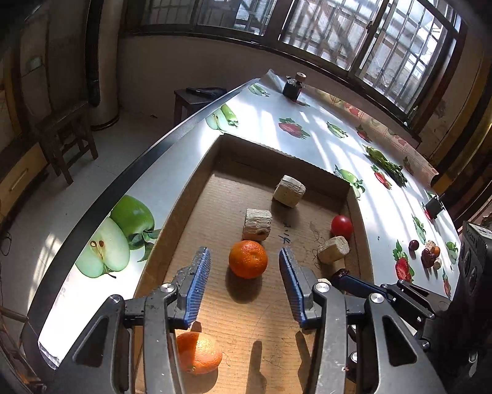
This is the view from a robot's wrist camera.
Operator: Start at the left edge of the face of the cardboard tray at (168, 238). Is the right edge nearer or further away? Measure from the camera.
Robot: Further away.
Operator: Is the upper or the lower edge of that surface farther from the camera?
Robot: Lower.
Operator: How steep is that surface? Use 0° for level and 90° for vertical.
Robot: 78°.
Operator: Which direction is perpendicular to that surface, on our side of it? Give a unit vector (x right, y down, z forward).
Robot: [0.98, 0.18, -0.07]
